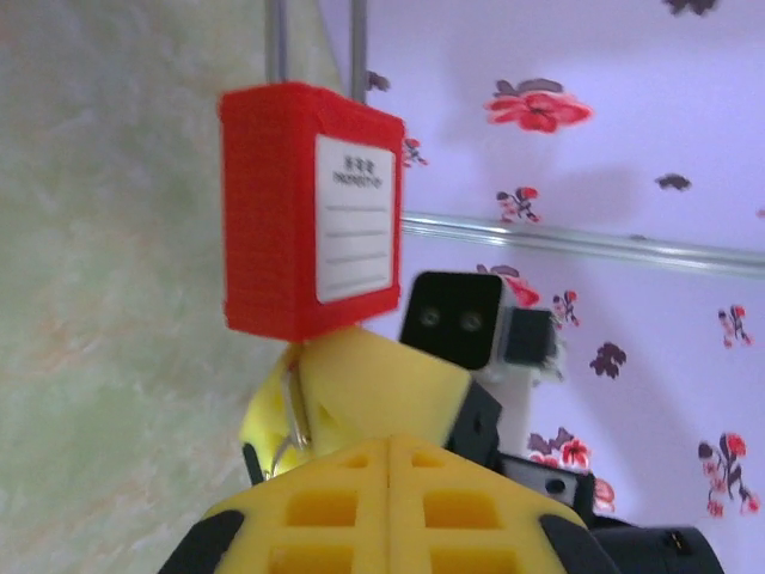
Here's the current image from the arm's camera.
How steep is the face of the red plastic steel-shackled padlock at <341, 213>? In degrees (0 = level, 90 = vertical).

20°

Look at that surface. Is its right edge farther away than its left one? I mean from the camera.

Yes

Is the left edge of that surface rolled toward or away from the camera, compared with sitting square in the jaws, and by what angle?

58° toward the camera

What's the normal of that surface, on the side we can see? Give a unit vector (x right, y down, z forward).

(0.83, 0.13, -0.54)

